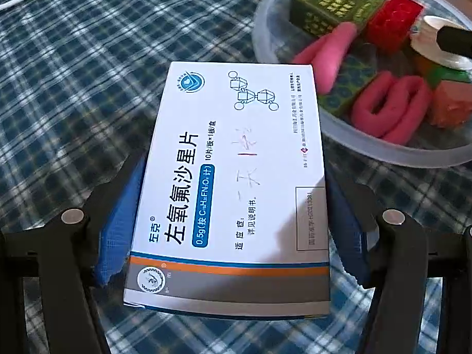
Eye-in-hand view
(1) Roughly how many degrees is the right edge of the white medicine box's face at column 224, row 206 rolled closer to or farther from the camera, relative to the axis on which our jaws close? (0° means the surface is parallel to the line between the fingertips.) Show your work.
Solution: Normal (right, down, forward): [-0.01, -0.42, -0.91]
Line between the fingertips: [1.00, 0.00, 0.03]
Result: 2° closer
